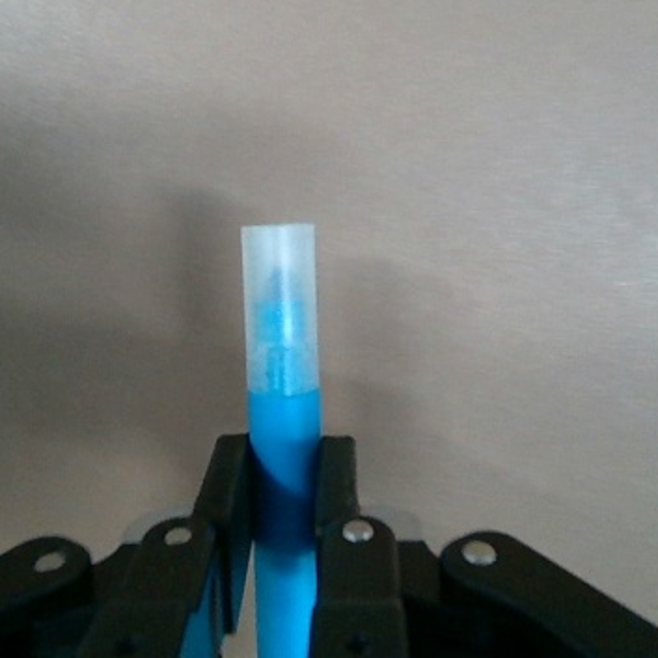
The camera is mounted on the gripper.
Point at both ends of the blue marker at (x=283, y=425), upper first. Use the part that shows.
(x=278, y=225) and (x=290, y=657)
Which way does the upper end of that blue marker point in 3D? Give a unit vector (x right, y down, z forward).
(-0.03, -0.99, -0.14)
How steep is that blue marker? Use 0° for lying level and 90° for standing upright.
2°
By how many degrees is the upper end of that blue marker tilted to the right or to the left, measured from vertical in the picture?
to the left by 2°
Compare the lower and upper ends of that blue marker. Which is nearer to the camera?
the upper end
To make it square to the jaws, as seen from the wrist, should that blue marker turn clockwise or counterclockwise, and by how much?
turn it clockwise by 1°
